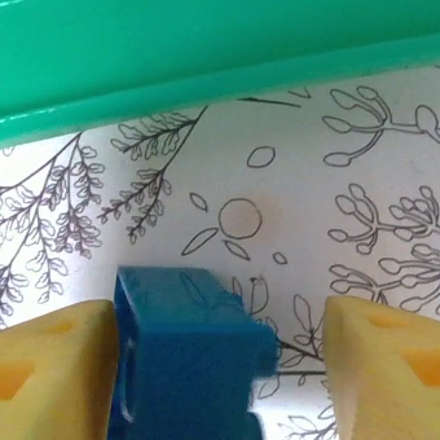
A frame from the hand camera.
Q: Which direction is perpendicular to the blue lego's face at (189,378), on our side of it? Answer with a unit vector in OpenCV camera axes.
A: x=0.11, y=0.32, z=-0.94
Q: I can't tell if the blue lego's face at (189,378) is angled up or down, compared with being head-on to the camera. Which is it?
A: down
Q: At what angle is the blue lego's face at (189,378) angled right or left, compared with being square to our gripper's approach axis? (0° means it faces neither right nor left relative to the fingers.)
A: right by 6°
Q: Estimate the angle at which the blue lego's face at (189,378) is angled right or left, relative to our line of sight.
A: right by 4°
